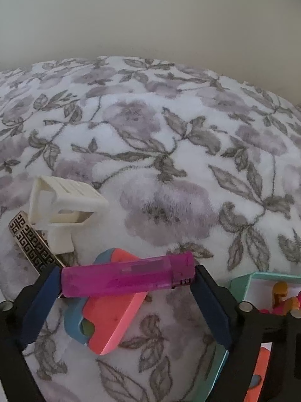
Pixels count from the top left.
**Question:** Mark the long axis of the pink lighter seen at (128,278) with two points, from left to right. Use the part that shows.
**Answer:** (61,284) and (195,267)

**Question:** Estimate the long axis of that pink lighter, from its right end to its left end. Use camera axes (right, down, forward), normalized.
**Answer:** (-0.99, 0.16, -0.05)

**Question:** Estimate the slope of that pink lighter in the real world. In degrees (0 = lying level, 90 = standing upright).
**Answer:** 2 deg.

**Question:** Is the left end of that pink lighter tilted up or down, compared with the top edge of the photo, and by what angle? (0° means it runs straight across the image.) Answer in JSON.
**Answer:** {"direction": "down", "degrees": 7}

